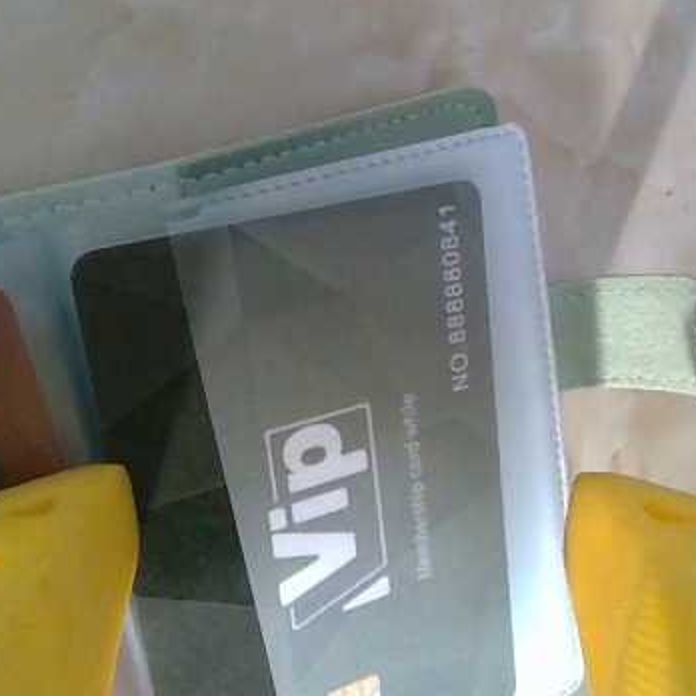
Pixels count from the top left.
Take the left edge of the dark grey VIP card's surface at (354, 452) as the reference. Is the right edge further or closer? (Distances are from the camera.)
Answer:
further
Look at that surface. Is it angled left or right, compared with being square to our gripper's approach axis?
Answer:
right
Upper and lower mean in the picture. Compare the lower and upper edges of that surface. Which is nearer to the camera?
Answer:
the upper edge
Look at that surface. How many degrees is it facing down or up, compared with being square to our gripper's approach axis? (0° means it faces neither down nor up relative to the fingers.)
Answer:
up by 16 degrees
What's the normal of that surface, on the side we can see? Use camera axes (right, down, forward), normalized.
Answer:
[0.42, 0.30, -0.86]
